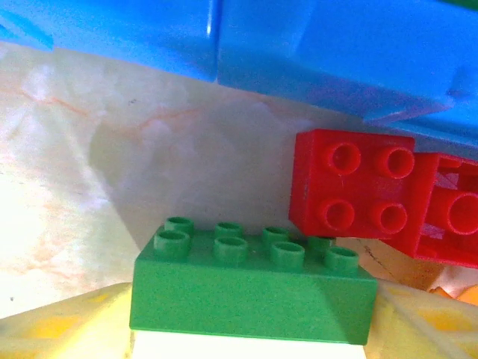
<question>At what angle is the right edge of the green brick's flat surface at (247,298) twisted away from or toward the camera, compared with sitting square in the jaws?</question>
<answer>3° away from the camera</answer>
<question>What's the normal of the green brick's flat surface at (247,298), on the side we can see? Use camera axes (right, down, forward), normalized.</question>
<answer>[0.04, 0.06, -1.00]</answer>
